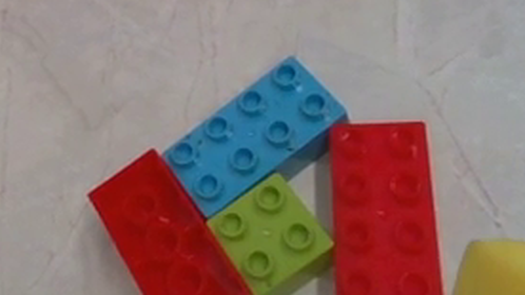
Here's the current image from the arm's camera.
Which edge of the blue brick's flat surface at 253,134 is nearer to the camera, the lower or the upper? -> lower
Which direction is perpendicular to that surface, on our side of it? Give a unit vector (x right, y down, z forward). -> [-0.18, -0.35, -0.92]
